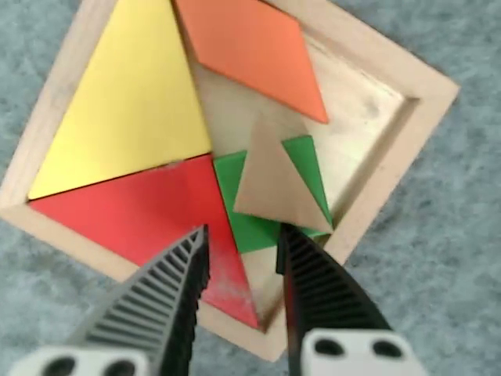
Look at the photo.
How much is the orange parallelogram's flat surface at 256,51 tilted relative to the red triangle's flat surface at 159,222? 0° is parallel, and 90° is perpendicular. 2 deg
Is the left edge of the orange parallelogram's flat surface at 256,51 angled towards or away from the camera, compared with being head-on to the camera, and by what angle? Towards by 1 deg
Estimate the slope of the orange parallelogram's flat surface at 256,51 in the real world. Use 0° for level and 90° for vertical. 3 deg
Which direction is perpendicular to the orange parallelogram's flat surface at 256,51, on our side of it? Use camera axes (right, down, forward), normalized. (0.00, 0.21, -0.98)
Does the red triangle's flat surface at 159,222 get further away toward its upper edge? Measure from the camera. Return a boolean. False
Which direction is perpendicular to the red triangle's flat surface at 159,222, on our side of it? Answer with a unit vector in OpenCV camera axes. (-0.02, 0.23, -0.97)
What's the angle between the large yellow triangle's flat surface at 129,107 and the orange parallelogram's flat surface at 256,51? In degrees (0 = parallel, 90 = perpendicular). 3 deg
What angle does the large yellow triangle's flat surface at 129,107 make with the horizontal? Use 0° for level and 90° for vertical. 1 deg
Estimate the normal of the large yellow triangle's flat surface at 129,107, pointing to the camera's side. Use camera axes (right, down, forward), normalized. (-0.05, 0.22, -0.97)
